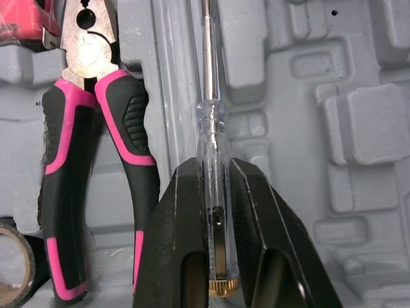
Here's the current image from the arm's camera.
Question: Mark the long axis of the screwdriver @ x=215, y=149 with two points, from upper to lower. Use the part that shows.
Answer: x=205, y=0 and x=223, y=296

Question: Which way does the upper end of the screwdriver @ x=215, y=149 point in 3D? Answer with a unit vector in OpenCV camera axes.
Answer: [-0.05, -0.97, 0.22]

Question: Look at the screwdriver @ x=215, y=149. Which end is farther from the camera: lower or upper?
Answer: upper

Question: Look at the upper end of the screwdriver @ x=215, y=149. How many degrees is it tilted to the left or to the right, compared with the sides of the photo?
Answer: left by 3°

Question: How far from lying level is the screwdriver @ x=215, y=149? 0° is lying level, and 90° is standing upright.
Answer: 12°

